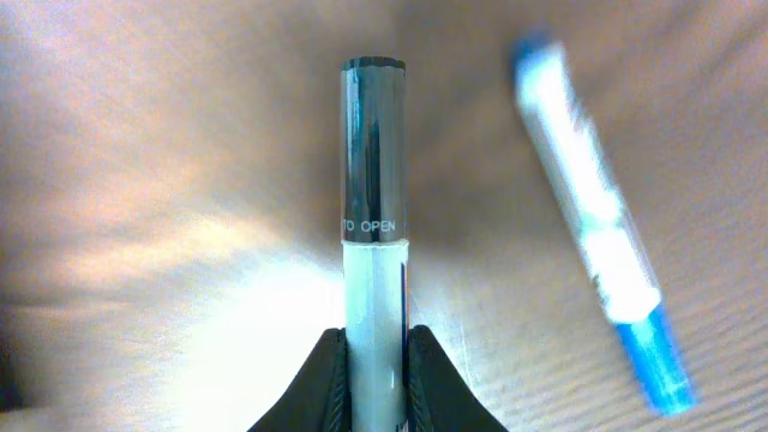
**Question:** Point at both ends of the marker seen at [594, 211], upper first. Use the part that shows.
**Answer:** [521, 40] and [680, 414]

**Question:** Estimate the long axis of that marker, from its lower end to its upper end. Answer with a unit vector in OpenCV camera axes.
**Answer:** [-0.39, -0.92, 0.01]

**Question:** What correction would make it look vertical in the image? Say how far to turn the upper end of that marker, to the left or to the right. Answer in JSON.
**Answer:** {"turn": "right", "degrees": 23}

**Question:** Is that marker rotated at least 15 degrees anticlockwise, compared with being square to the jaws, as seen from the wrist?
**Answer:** Yes

